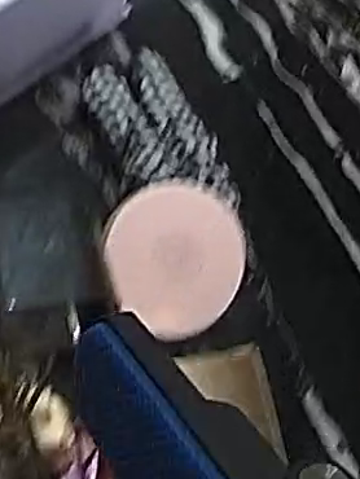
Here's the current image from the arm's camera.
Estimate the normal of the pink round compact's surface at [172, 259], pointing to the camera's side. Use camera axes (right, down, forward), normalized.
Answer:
[0.30, -0.10, -0.95]
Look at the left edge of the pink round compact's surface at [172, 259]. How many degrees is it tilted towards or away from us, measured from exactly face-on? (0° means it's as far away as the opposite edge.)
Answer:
17° towards
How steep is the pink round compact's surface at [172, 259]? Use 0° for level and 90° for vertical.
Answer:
27°
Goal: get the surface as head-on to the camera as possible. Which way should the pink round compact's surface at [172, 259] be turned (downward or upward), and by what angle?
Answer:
turn it 5° down
